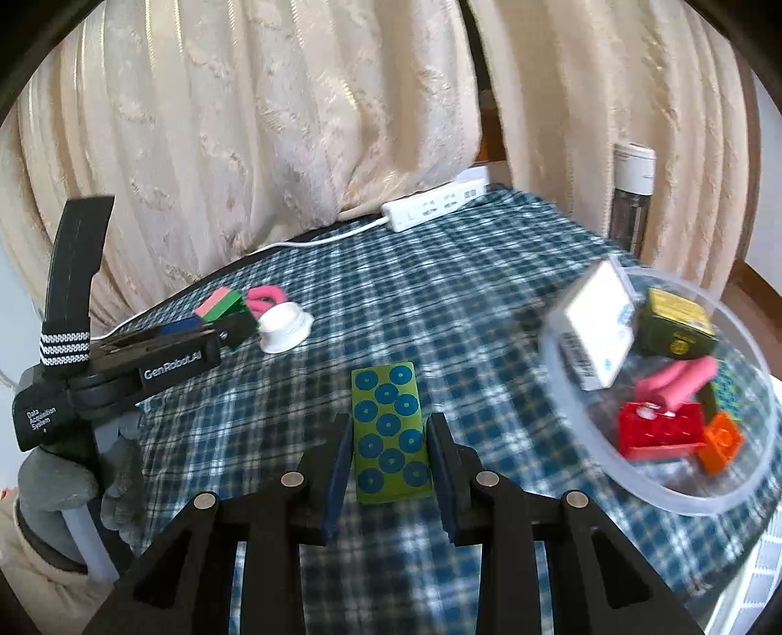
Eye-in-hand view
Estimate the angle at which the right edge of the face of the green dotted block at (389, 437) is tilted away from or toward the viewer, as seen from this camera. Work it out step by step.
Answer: Normal (right, down, forward): x=-0.06, y=-0.63, z=-0.77
Result: Toward by 4 degrees.
